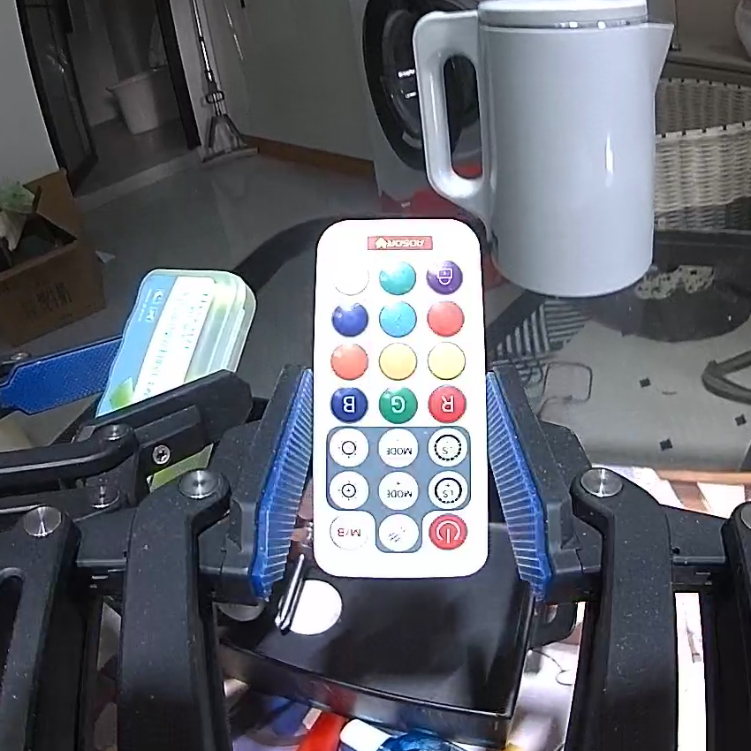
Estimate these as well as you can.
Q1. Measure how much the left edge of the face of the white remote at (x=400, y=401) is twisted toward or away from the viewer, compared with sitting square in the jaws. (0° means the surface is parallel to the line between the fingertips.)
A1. 1° toward the viewer.

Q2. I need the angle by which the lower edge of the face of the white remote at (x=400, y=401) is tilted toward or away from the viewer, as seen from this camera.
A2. 6° toward the viewer.

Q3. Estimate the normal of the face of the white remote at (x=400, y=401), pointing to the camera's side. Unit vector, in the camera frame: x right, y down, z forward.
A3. (-0.03, -0.15, -0.99)

